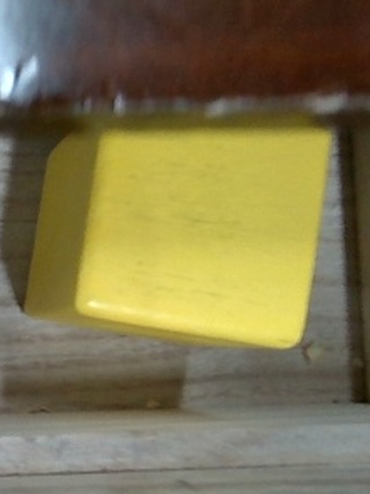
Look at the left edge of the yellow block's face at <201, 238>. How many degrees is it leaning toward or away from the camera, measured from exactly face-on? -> toward the camera by 28 degrees
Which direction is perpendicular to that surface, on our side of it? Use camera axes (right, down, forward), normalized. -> x=0.45, y=-0.09, z=-0.89
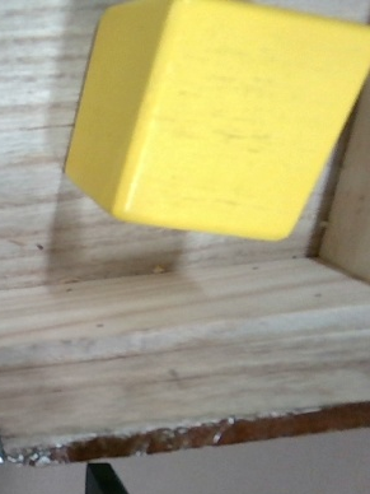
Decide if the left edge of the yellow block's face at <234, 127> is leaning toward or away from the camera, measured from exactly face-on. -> toward the camera
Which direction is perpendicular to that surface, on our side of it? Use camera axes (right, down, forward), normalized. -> x=0.43, y=0.30, z=-0.85
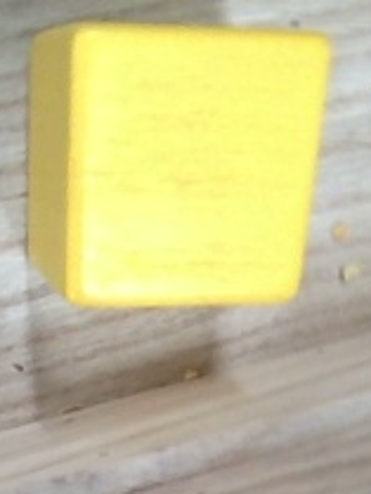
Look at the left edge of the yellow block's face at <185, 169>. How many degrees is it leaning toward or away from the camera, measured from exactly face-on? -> toward the camera by 17 degrees
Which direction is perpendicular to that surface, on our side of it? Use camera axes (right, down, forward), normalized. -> x=0.29, y=0.10, z=-0.95
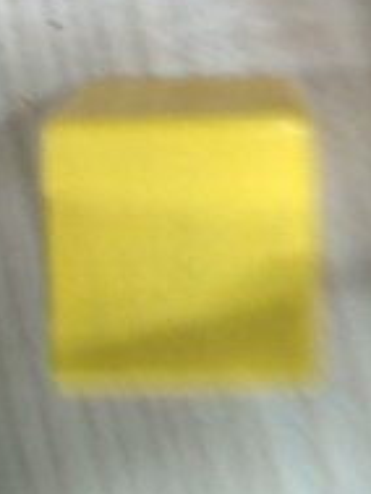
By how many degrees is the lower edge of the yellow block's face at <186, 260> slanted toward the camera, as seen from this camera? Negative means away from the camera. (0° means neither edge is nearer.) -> -20
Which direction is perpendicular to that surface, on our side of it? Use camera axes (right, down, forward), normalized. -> x=-0.13, y=0.33, z=-0.93
